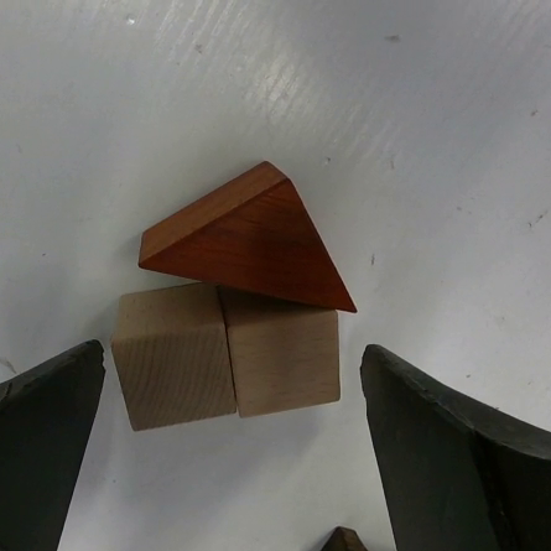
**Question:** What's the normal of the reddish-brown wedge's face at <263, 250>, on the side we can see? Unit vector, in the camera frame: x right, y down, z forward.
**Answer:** x=0.17, y=0.37, z=-0.91

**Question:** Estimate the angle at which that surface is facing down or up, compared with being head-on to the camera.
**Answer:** 19 degrees down

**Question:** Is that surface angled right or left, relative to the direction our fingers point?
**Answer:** Right

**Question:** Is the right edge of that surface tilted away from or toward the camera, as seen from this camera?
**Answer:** Away

